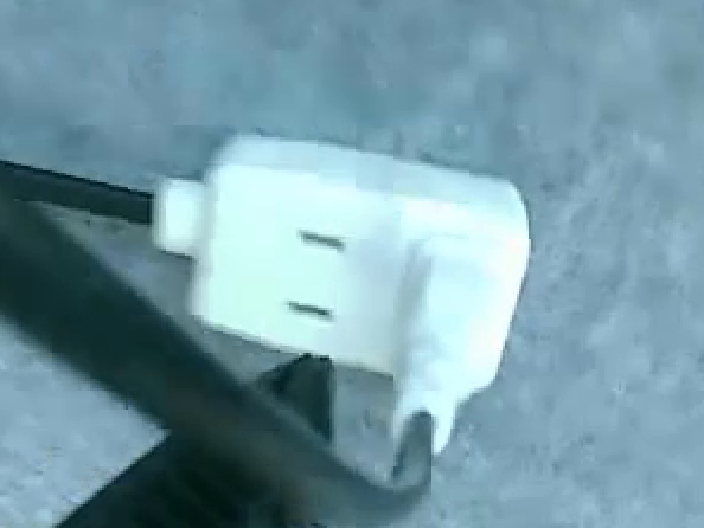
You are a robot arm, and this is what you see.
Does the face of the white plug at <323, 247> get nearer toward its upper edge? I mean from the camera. Yes
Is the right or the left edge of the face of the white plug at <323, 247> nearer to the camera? The right edge
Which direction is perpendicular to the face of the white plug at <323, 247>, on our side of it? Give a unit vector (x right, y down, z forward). (-0.17, 0.40, -0.90)
